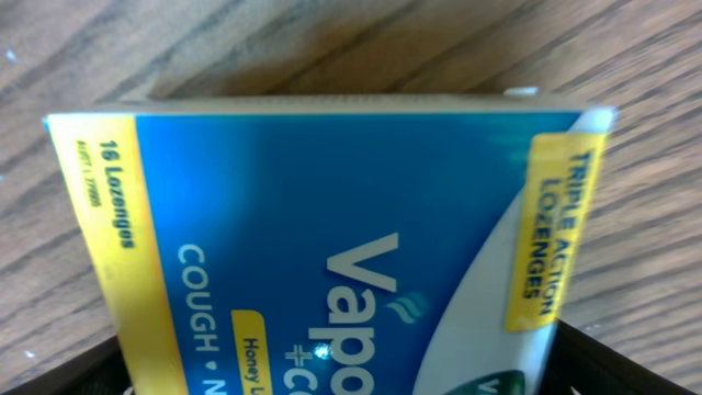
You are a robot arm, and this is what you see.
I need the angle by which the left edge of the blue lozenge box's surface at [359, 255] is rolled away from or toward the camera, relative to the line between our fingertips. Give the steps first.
Normal (right, down, forward): [0.01, 0.36, -0.93]
Line between the fingertips: [1.00, 0.01, 0.00]
Result: 0 degrees
